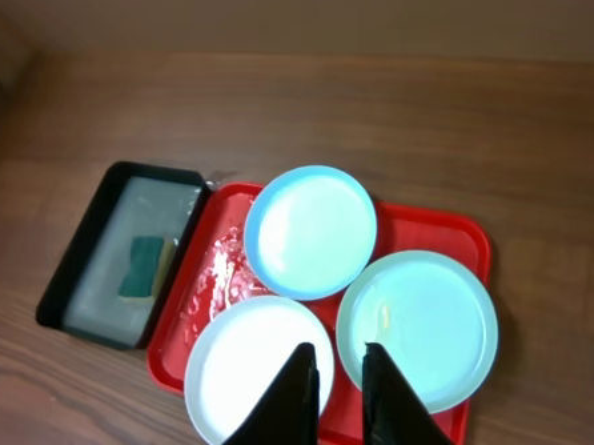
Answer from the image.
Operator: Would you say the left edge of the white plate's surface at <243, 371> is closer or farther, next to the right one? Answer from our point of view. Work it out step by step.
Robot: Normal (right, down, forward): (-0.26, -0.37, -0.89)
Result: farther
